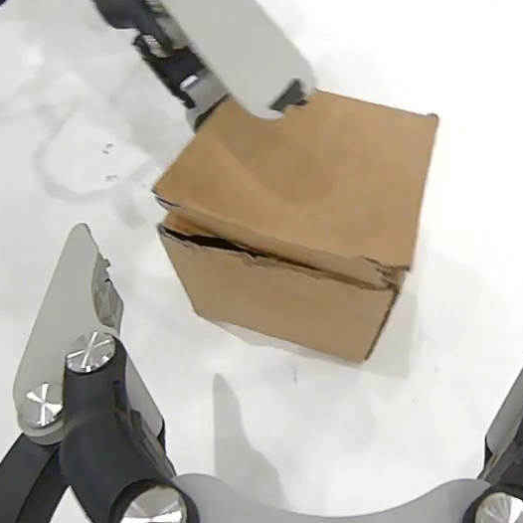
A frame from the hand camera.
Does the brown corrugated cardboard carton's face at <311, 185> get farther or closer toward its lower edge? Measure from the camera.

Closer.

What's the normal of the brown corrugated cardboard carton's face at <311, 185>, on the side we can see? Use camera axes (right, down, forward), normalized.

(-0.01, -0.51, -0.86)

